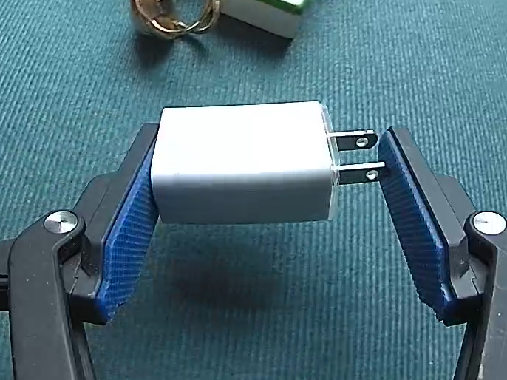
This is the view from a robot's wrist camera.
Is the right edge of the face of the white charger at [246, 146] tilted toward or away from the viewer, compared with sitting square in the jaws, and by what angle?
2 degrees toward
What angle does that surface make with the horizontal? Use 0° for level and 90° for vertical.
14 degrees
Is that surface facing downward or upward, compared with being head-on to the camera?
up
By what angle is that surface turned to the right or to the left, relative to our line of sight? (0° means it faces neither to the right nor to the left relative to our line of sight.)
4 degrees left
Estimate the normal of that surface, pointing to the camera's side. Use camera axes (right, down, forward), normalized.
[-0.05, -0.49, -0.87]
